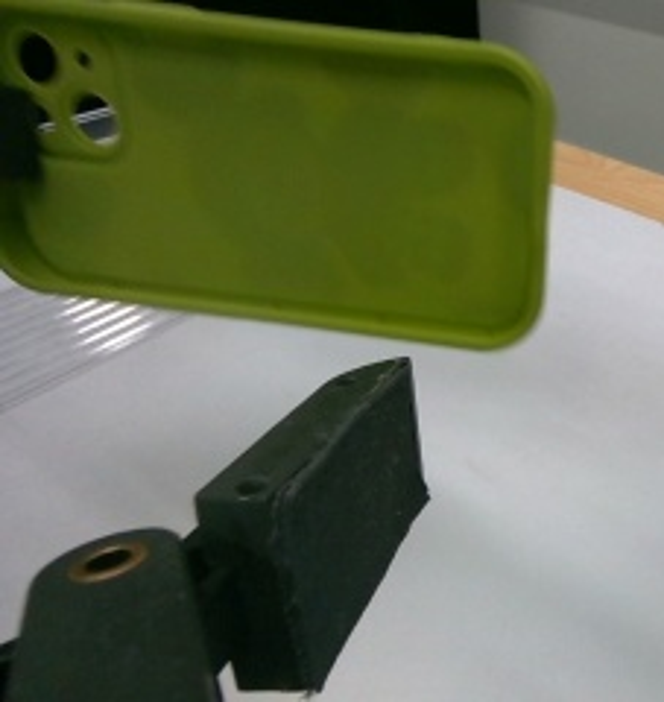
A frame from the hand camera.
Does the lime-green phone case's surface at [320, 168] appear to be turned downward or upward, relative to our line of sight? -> down
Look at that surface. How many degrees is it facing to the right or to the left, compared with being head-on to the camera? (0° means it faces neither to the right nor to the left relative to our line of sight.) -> left by 32 degrees
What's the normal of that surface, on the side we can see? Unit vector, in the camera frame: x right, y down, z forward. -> [-0.50, 0.37, -0.78]
